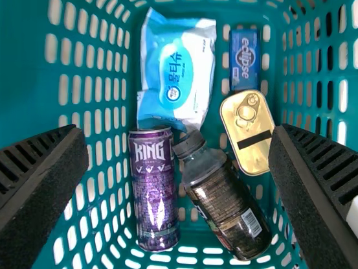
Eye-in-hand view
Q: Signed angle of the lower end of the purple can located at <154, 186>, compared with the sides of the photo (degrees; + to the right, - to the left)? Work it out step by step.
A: Ends: lower <158, 251>; upper <150, 128>
Result: 4
